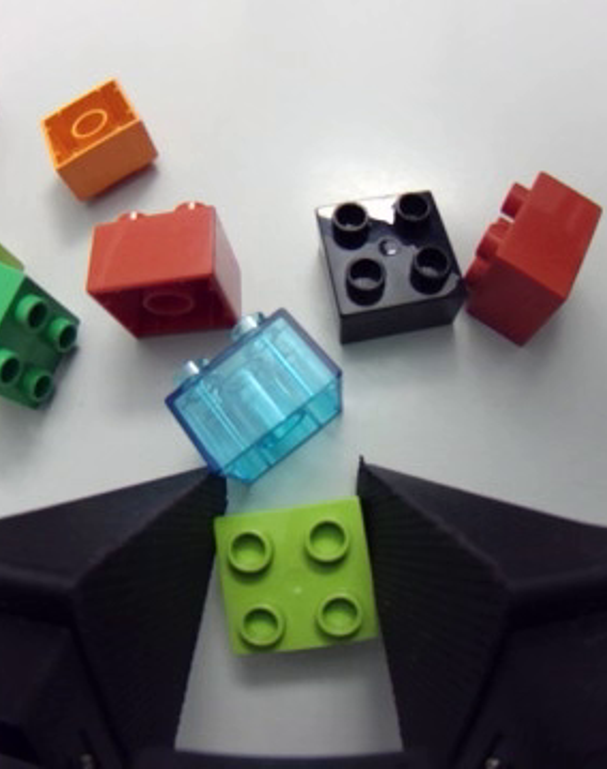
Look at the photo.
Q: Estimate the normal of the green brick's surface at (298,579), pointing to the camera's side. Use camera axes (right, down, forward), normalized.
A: [-0.09, -0.27, -0.96]
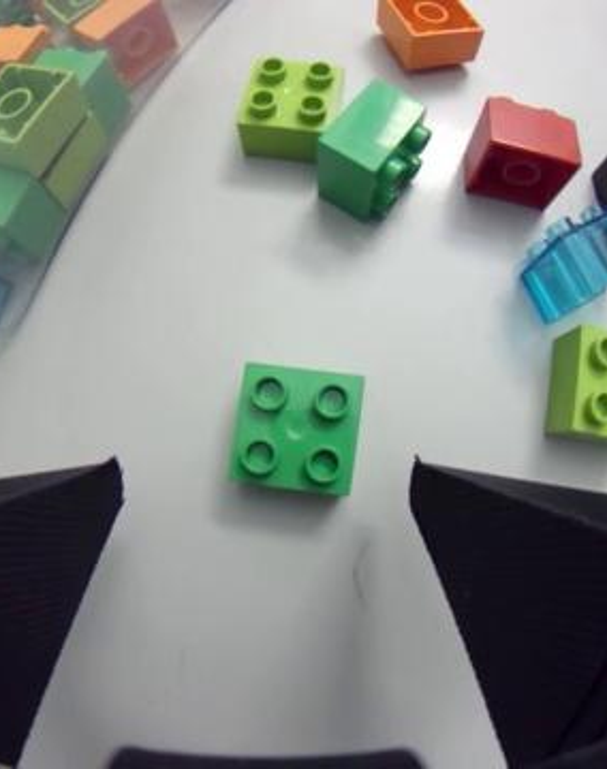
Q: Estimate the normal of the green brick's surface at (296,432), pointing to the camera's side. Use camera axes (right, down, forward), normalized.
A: [0.01, -0.13, -0.99]
